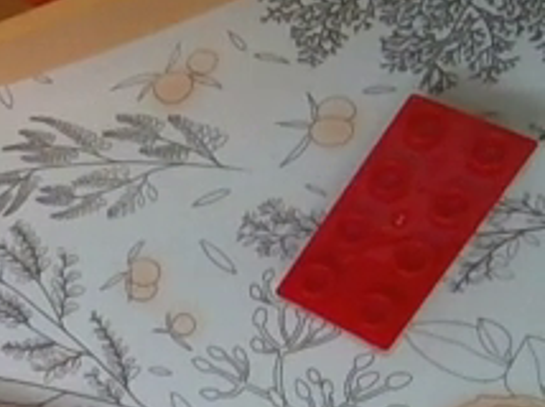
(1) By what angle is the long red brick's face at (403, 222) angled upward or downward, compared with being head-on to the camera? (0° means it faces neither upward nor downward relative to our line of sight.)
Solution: Upward by 10°
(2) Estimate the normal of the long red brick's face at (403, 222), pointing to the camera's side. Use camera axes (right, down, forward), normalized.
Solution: (-0.08, -0.20, -0.98)
